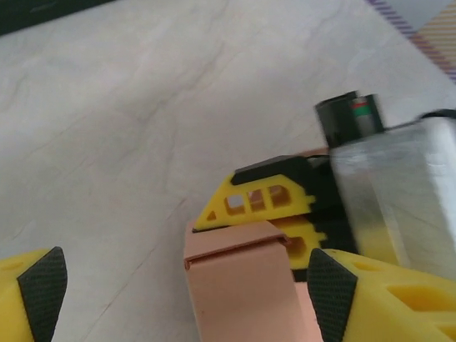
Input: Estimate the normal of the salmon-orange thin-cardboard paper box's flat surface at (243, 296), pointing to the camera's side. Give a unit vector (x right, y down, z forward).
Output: x=0.11, y=-0.05, z=-0.99
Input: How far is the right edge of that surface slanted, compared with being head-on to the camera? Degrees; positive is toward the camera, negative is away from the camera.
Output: -9
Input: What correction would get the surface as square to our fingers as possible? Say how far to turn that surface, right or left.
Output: turn it 1° right
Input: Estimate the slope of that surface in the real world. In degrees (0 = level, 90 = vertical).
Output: 27°
